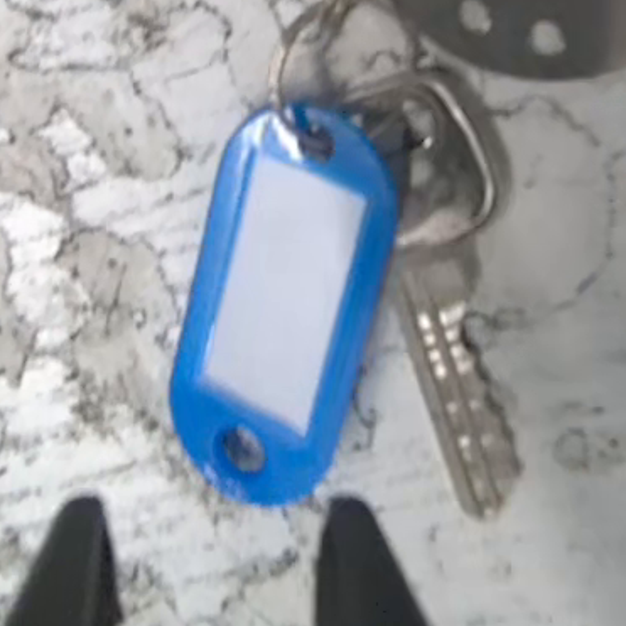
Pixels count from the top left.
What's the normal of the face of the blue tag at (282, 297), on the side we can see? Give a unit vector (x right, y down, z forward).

(-0.16, 0.42, -0.89)

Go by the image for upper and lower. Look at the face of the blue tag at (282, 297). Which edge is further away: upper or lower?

the lower edge

